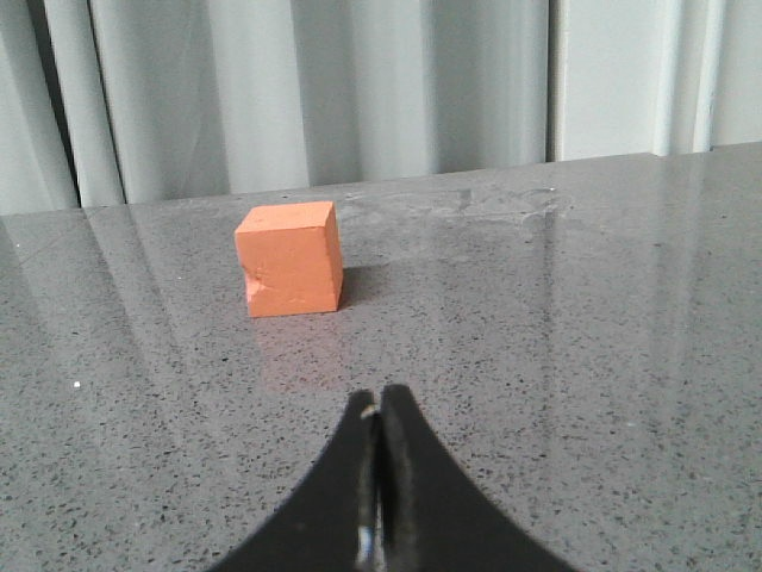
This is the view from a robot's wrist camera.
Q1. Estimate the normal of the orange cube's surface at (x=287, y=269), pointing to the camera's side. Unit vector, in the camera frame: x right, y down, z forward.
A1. (-0.01, 0.43, -0.90)

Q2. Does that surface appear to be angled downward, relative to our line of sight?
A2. Yes.

